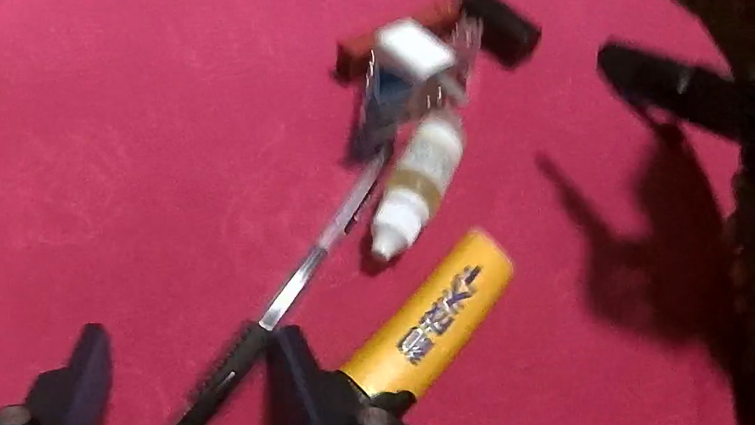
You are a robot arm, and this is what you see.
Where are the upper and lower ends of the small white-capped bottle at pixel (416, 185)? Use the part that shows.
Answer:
(447, 108) and (381, 260)
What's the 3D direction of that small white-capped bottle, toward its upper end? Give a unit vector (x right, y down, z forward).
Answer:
(0.41, -0.79, 0.45)
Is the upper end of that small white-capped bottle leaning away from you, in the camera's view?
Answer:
yes
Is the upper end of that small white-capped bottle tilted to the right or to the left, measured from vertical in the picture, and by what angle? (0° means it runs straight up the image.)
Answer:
23 deg to the right
